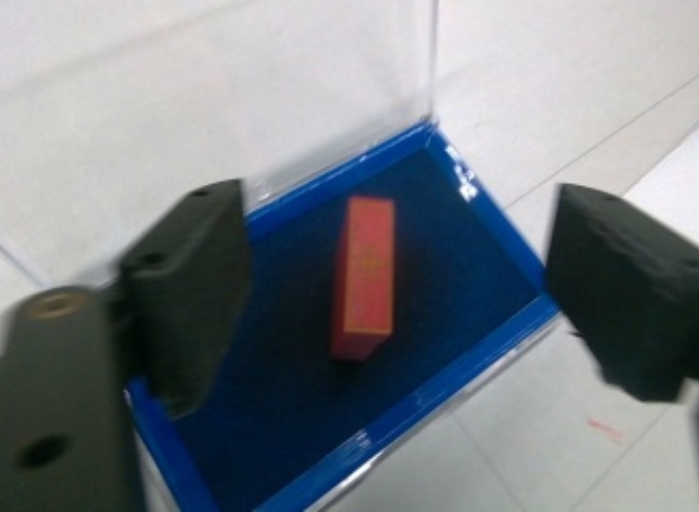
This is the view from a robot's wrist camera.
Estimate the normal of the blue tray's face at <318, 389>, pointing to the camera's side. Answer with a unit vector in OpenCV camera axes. (0.10, -0.35, -0.93)
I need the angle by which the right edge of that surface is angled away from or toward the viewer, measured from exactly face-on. 2 degrees away.
